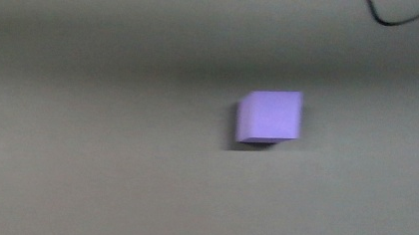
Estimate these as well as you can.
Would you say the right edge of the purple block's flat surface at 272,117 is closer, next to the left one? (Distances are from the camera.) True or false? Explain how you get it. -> Normal (right, down, forward): x=0.22, y=-0.18, z=-0.96
Result: false
